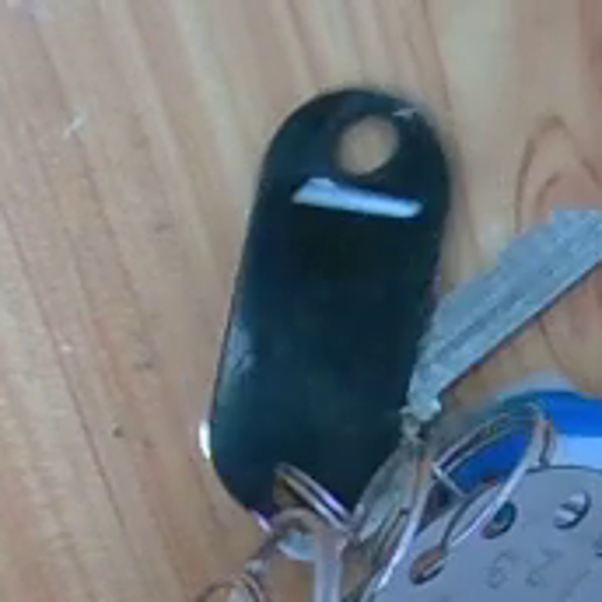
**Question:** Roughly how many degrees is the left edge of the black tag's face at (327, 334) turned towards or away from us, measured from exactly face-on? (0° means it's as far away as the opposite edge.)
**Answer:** 5 degrees towards

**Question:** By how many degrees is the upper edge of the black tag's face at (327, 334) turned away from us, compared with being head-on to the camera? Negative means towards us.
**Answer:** -2

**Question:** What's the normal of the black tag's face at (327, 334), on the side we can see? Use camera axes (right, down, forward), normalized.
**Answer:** (0.07, 0.02, -1.00)

